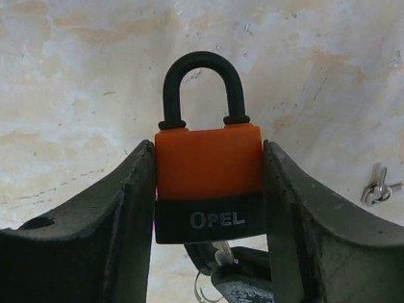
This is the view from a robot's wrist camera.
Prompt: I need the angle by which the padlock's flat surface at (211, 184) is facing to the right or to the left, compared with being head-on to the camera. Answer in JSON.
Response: {"direction": "right", "degrees": 5}

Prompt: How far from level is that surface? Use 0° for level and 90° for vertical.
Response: 37 degrees.

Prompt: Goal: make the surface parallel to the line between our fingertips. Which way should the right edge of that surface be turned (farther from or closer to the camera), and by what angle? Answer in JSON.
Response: {"turn": "closer", "degrees": 6}

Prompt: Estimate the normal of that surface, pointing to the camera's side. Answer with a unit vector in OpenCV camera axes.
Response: x=0.07, y=0.04, z=-1.00

